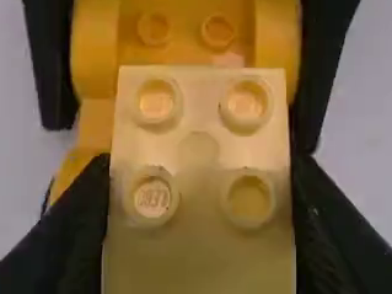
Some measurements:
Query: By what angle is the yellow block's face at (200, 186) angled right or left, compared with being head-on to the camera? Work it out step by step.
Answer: Normal (right, down, forward): x=-0.03, y=-0.10, z=-0.99
Result: Left by 1°
